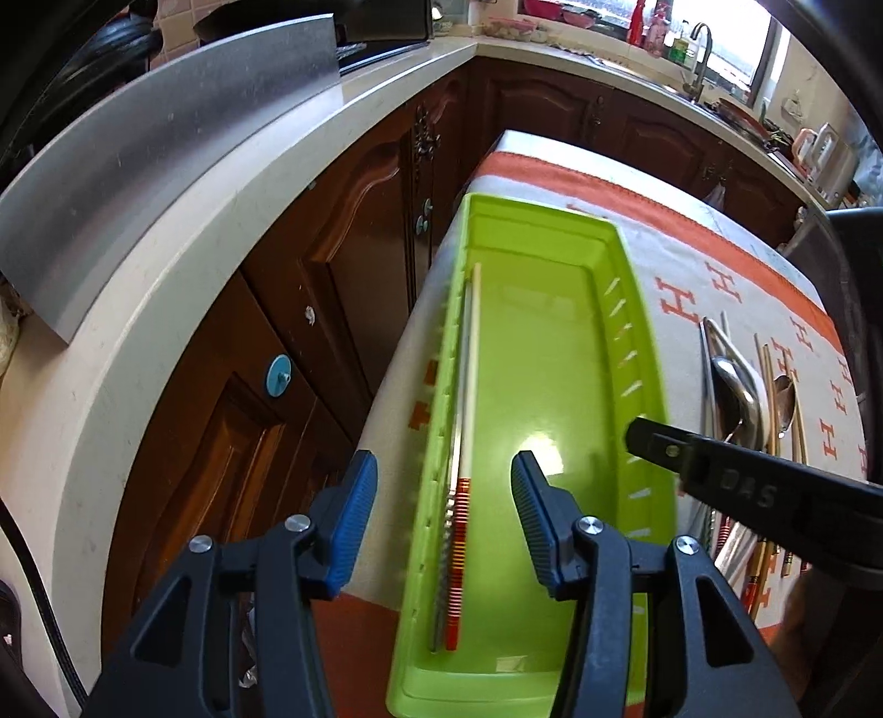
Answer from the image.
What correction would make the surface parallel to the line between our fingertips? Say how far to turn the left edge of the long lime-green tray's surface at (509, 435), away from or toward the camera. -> turn it 2° away from the camera
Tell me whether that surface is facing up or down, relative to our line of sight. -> up
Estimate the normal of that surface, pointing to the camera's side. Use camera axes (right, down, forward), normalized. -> (0.06, -0.51, -0.86)
